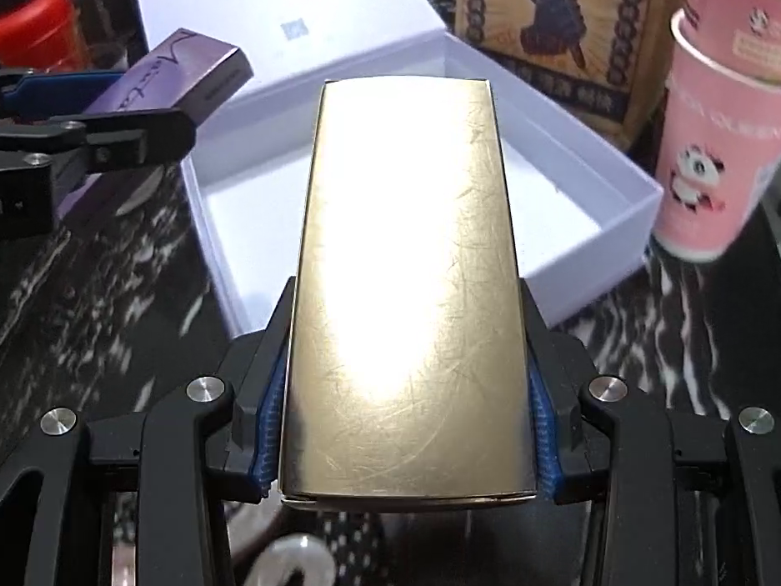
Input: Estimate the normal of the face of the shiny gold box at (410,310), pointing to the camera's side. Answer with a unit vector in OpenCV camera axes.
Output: [-0.03, -0.38, -0.93]
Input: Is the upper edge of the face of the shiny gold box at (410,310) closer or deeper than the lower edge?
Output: deeper
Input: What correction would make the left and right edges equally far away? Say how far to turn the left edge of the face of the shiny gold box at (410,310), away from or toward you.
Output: 0°
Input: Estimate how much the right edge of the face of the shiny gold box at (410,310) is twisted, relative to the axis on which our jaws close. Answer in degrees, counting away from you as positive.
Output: 0
